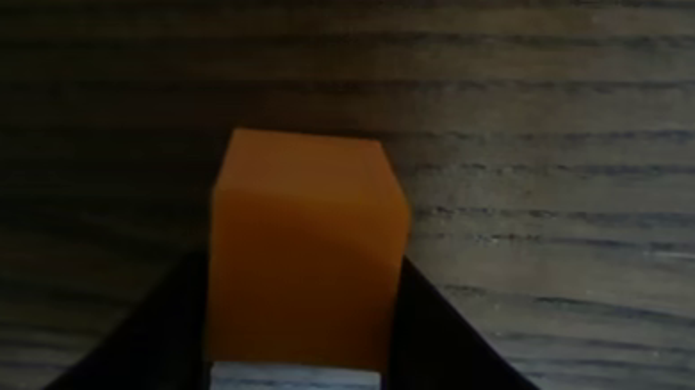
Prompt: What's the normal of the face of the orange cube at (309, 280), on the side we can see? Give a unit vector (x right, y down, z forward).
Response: x=0.12, y=0.36, z=-0.92

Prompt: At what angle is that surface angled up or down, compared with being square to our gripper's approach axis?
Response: Up by 18 degrees.

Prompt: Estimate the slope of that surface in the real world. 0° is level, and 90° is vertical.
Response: 2 degrees.

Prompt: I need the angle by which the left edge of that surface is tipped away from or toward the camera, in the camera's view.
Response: Toward the camera by 4 degrees.

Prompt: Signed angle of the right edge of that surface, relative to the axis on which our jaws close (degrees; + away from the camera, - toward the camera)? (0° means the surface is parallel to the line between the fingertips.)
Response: 5

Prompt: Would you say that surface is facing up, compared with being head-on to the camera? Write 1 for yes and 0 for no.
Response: 0

